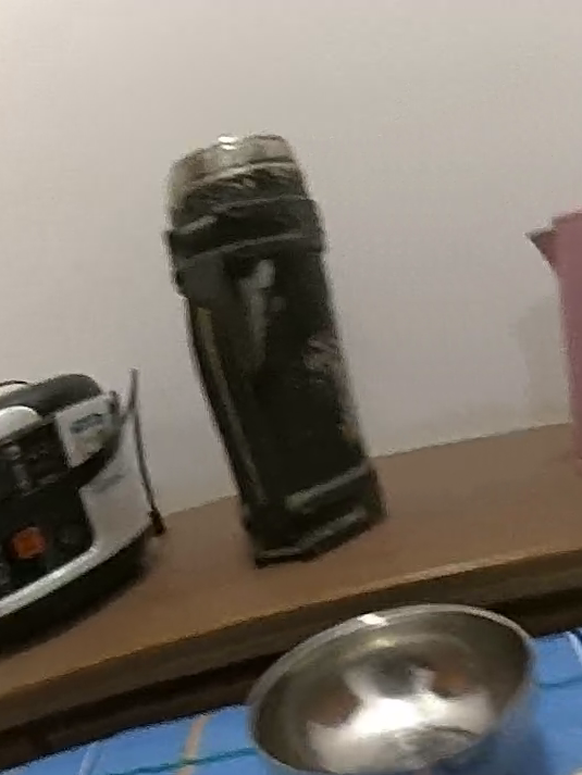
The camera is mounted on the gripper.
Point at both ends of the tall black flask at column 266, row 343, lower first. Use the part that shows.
column 325, row 552 and column 218, row 139
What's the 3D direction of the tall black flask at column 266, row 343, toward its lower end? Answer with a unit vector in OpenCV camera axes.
x=0.27, y=0.96, z=0.05
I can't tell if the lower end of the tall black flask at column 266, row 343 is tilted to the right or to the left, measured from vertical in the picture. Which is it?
To the right.
